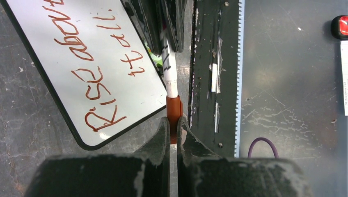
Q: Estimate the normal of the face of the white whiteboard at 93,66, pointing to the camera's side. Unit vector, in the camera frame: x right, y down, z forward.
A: [0.73, -0.35, -0.59]
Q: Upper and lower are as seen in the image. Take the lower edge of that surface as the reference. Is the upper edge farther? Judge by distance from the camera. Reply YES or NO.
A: YES
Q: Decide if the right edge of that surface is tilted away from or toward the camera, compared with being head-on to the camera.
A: away
